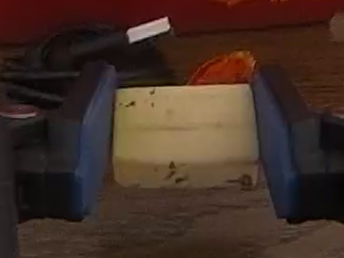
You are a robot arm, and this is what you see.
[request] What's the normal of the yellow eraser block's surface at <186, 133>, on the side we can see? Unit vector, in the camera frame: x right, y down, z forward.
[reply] x=-0.09, y=-0.44, z=-0.89
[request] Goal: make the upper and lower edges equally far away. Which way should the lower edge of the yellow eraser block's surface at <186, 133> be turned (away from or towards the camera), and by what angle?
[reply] Turn it away from the camera by 26°.
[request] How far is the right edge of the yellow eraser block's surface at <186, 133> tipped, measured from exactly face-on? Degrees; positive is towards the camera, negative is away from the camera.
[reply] 5
